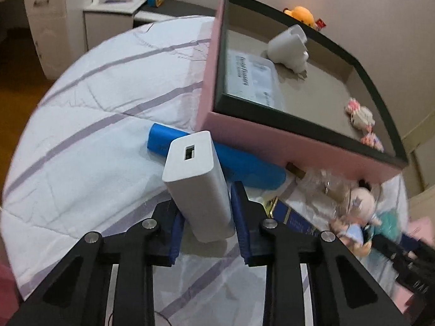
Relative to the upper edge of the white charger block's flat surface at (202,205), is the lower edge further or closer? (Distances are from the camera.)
further

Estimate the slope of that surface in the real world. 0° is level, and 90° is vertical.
60 degrees

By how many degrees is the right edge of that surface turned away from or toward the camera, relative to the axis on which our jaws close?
away from the camera by 3 degrees

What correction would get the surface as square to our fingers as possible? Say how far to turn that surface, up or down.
turn it up by 12 degrees

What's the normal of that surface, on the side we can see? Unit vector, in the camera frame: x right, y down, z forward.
(0.10, 0.57, -0.81)

